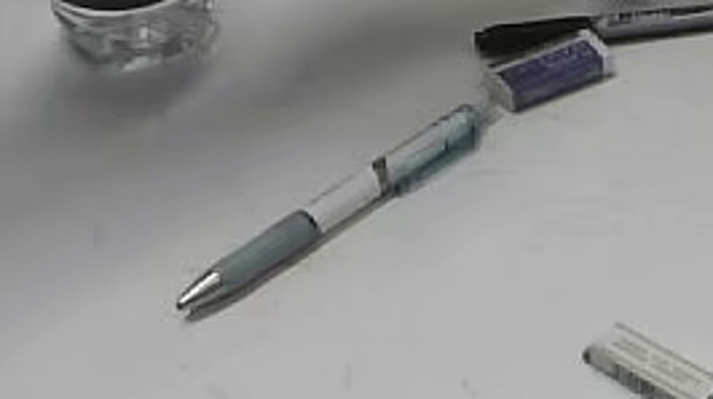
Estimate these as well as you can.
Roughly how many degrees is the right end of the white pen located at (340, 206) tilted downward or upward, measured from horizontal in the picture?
32° up
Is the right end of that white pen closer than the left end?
No
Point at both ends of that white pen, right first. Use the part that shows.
(493, 108) and (178, 309)
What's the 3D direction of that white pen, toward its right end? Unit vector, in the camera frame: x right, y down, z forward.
x=0.75, y=-0.51, z=0.42
